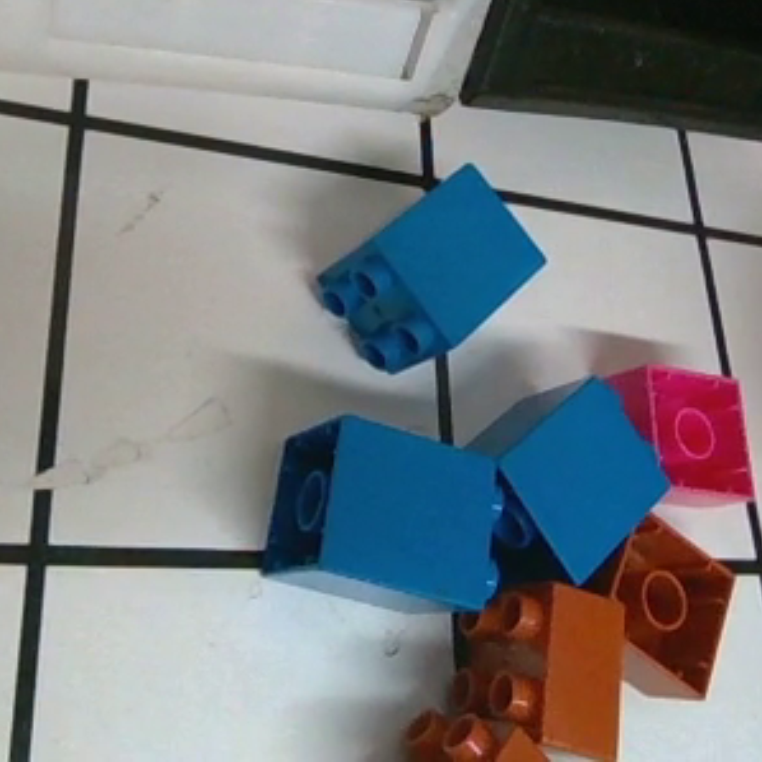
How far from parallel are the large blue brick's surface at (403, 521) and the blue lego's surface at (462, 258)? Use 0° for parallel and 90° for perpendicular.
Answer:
1 deg
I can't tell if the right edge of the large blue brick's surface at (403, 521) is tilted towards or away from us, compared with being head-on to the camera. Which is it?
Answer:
Away
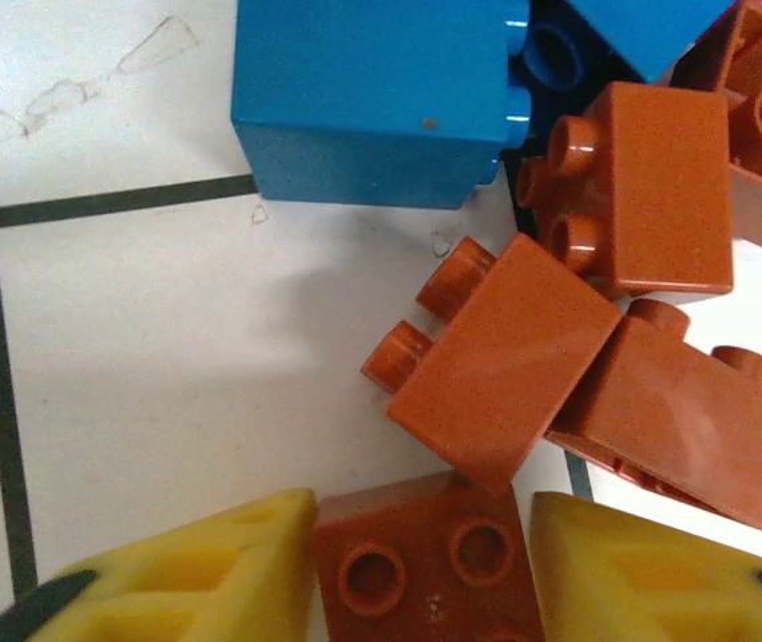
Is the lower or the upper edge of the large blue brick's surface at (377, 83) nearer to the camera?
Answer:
The lower edge
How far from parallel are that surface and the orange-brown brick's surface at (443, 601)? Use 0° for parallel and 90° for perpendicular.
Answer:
9 deg
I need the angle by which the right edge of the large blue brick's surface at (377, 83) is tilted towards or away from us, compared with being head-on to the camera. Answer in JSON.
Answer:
{"direction": "away", "degrees": 5}
